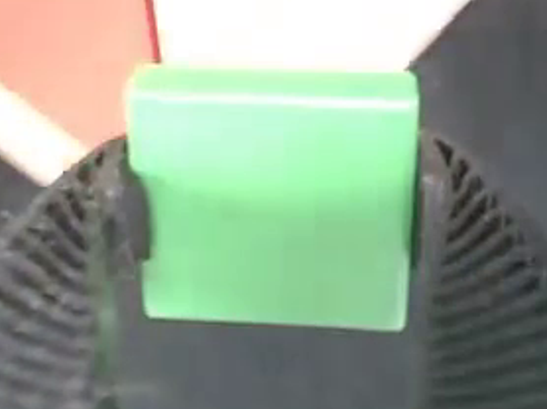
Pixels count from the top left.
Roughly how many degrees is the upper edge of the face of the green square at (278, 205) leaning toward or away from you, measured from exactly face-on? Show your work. Normal (right, down, forward): (-0.12, 0.49, -0.87)
Result: Toward by 29 degrees
